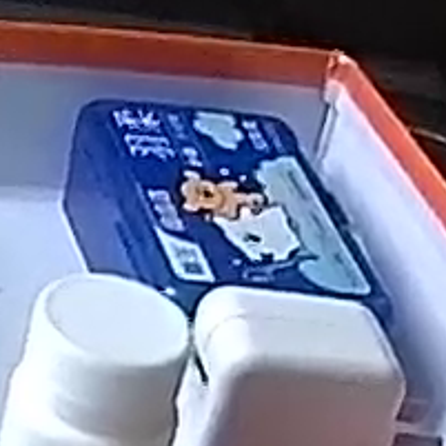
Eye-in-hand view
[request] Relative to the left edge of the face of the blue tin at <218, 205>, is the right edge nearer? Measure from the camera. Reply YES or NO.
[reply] NO
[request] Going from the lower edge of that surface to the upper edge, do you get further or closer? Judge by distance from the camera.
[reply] further
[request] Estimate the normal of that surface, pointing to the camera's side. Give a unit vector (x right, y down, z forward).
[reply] x=0.24, y=-0.82, z=-0.51
